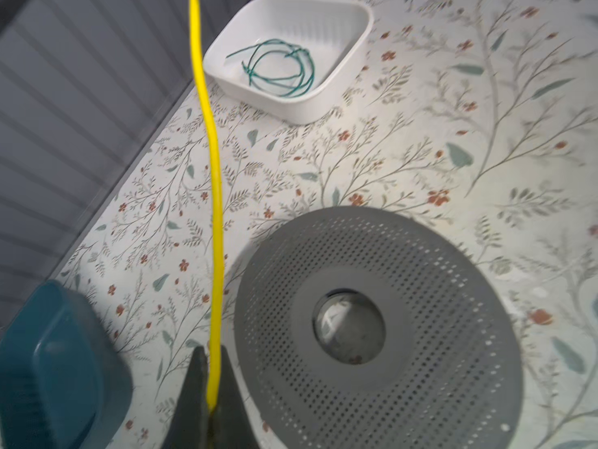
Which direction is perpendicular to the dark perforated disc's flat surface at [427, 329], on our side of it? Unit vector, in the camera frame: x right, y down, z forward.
(-0.21, -0.38, -0.90)
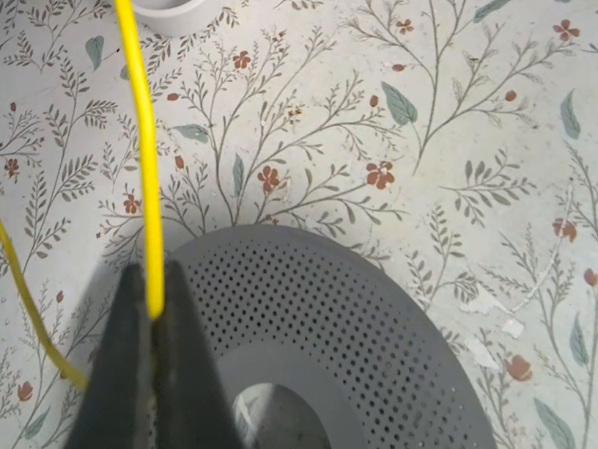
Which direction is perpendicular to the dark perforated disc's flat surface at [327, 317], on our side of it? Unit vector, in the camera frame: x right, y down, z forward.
(-0.03, -0.12, -0.99)
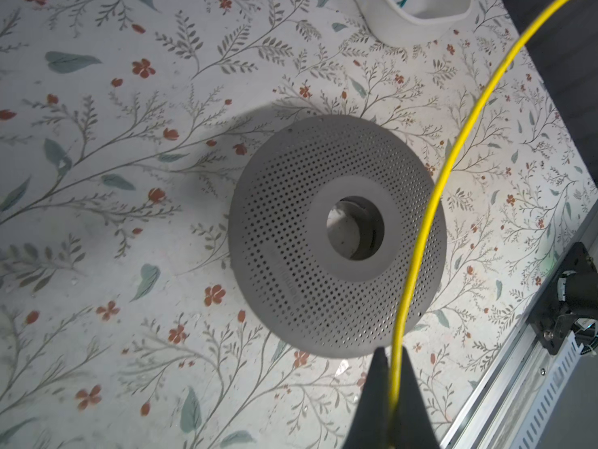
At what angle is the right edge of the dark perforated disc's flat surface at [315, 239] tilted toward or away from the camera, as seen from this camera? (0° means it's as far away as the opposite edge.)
13° away from the camera
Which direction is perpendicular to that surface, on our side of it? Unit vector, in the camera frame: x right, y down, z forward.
(0.17, -0.15, -0.97)
